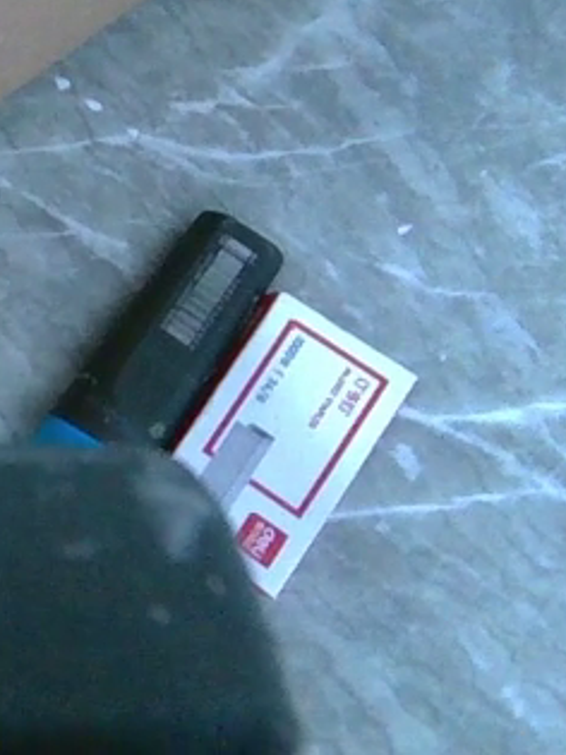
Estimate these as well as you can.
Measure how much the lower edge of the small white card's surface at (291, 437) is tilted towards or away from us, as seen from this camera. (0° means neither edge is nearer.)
2° towards
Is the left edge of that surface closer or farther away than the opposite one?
Closer
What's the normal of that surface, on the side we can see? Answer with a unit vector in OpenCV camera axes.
(0.39, -0.08, -0.92)
